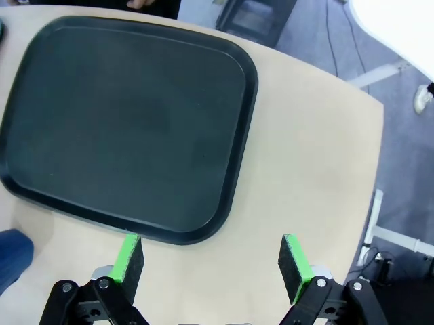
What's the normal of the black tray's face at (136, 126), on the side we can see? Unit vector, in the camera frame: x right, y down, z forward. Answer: [0.13, -0.01, -0.99]
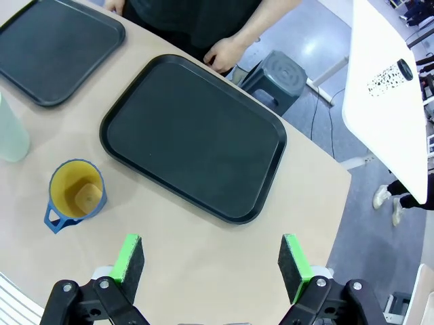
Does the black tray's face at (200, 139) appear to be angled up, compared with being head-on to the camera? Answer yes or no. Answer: yes
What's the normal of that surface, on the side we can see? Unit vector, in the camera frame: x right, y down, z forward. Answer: [0.33, -0.26, -0.91]
